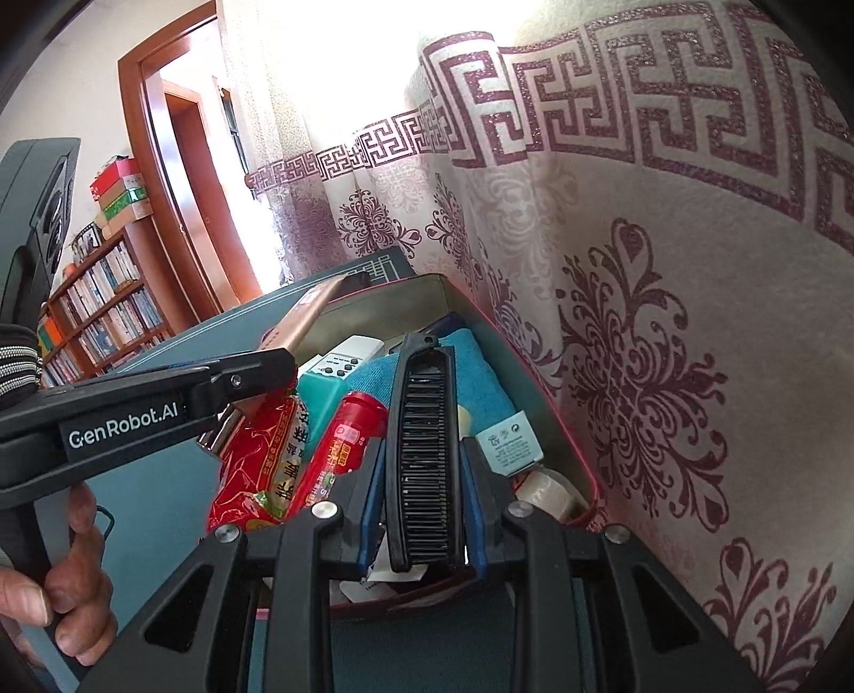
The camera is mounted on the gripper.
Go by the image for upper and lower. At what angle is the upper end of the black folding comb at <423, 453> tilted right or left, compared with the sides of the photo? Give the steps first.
Ends: upper <426, 333>; lower <420, 572>
Result: 1 degree right.
